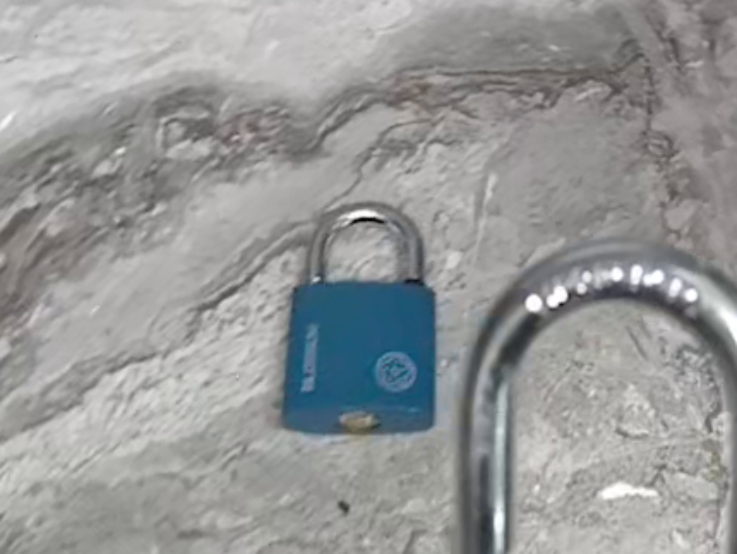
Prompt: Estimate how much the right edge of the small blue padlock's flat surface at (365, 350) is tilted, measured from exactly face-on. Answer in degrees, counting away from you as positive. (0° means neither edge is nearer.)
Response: -1

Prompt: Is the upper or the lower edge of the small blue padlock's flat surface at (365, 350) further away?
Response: the upper edge

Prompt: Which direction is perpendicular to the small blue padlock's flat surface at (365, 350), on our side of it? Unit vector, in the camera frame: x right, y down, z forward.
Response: x=-0.02, y=-0.54, z=-0.84

